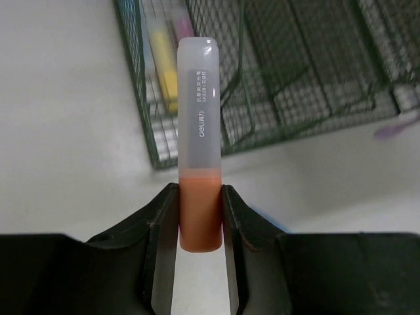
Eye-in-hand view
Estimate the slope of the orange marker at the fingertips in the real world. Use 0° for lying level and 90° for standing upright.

5 deg

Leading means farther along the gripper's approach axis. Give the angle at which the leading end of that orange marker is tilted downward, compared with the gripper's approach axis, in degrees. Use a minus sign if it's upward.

-32

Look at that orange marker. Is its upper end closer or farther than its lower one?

farther

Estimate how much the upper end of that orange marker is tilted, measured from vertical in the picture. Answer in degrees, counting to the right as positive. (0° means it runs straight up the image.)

-2

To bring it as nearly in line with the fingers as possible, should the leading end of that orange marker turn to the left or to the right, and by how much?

turn it to the right by 2 deg

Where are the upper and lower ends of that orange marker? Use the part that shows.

(196, 37) and (203, 251)

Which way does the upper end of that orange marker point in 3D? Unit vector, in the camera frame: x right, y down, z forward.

[-0.04, -0.99, 0.13]

